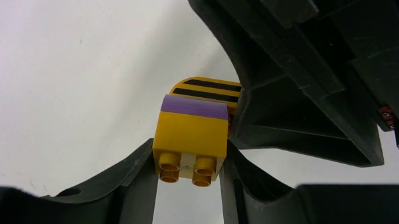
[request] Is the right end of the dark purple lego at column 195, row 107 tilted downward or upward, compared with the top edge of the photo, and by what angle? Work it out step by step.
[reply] Ends: right column 228, row 111; left column 161, row 102
Result: 7 degrees downward
